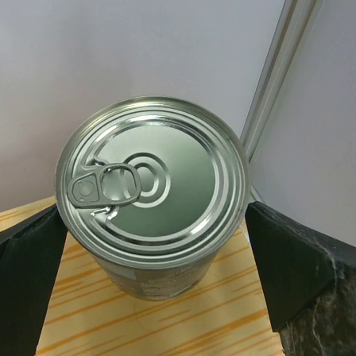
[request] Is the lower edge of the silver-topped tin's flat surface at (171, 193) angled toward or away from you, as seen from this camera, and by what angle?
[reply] 19 degrees toward me
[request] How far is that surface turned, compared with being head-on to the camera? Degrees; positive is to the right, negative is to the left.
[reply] 0
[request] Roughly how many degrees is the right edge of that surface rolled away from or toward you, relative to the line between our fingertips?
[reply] 1 degree toward me
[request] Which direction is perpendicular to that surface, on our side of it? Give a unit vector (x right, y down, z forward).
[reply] [0.02, -0.38, -0.93]
